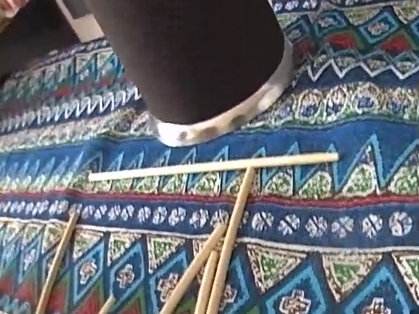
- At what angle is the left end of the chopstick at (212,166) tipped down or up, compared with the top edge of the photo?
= Down by 5°.
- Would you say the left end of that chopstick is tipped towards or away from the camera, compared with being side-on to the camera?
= Away.
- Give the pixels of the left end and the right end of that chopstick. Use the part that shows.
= (88,179) and (338,157)
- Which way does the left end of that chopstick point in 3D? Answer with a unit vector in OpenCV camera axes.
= (-0.81, 0.07, 0.58)
